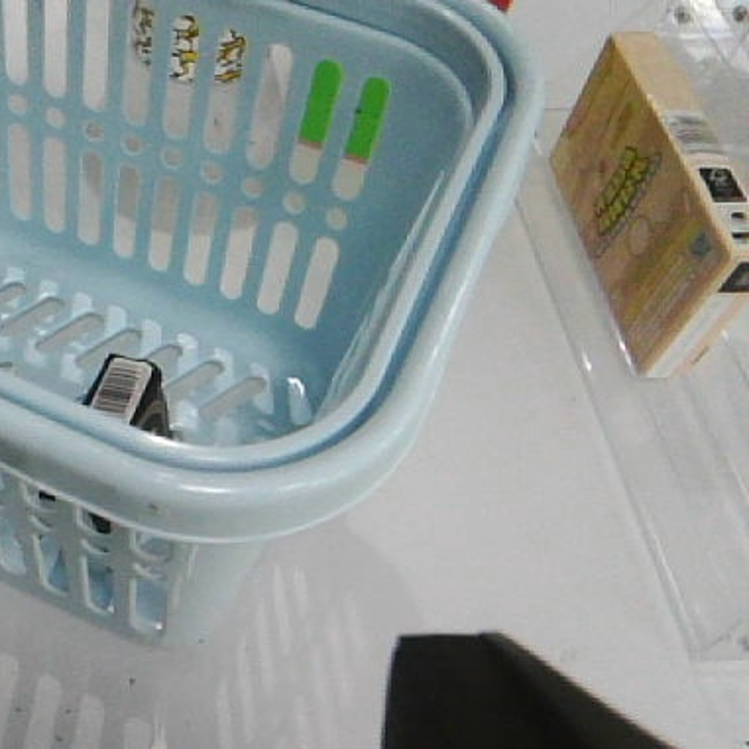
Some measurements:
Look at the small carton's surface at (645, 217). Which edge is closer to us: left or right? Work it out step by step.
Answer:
Normal (right, down, forward): x=-0.95, y=0.02, z=-0.31
Result: right
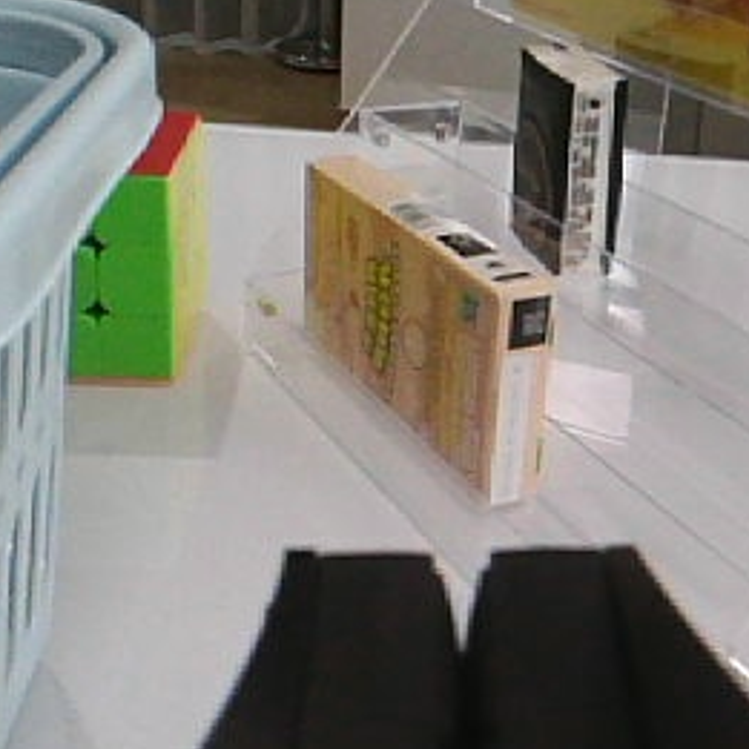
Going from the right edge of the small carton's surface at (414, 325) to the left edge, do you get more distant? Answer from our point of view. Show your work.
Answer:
Normal (right, down, forward): x=-0.89, y=0.17, z=-0.43
Result: yes
